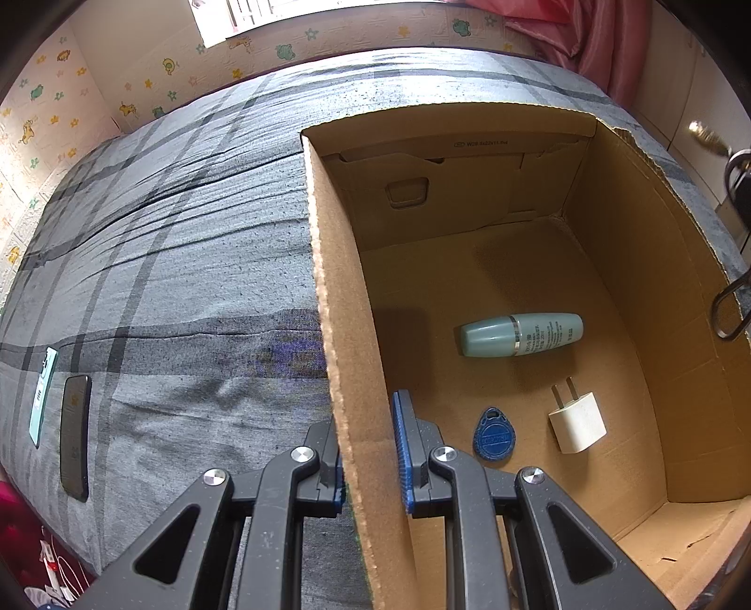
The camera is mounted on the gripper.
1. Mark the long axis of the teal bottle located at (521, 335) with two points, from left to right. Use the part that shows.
(458, 344) and (583, 326)
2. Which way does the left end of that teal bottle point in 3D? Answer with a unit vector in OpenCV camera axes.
x=-0.99, y=0.12, z=0.07
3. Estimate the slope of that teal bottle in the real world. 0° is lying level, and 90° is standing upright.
1 deg
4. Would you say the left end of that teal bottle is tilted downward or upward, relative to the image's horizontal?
downward
